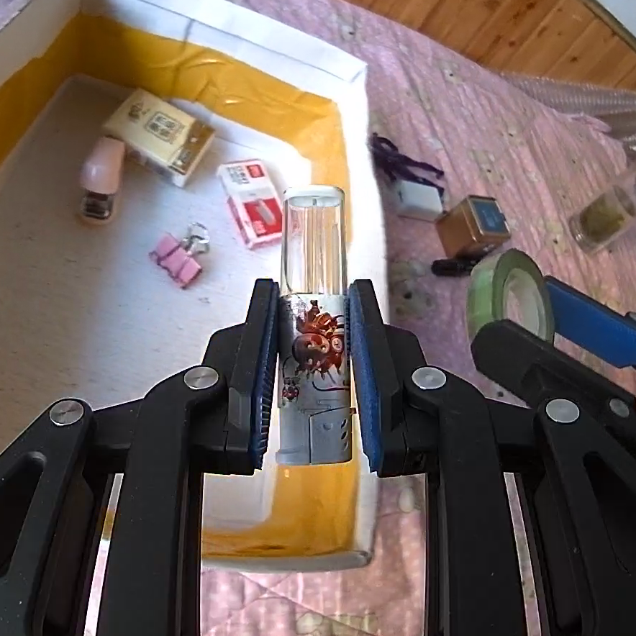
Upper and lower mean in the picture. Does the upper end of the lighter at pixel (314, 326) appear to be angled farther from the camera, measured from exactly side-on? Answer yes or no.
Yes
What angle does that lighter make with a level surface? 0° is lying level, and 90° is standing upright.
7 deg
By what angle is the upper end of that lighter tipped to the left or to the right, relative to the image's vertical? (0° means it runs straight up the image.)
1 deg left
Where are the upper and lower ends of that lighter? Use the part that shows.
(313, 185) and (315, 465)
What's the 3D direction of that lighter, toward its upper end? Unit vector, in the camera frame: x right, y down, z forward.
x=-0.01, y=-0.97, z=0.23
